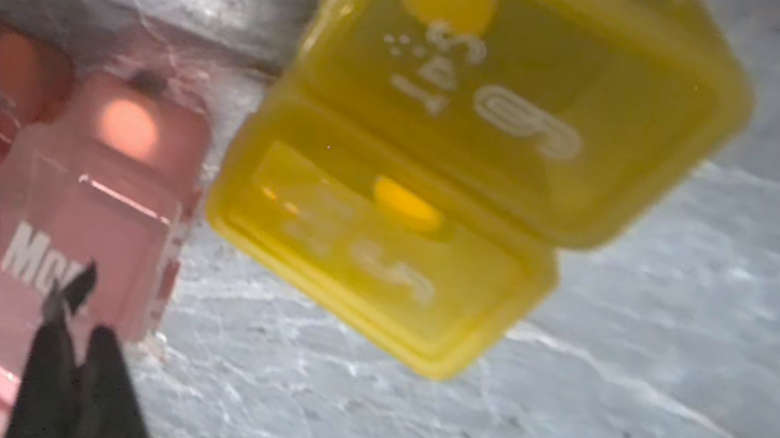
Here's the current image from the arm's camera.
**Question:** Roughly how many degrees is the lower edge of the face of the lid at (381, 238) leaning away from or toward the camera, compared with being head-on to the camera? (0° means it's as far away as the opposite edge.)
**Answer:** 41 degrees away from the camera

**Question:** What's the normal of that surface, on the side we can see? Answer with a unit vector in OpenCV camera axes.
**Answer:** (-0.13, 0.63, -0.77)

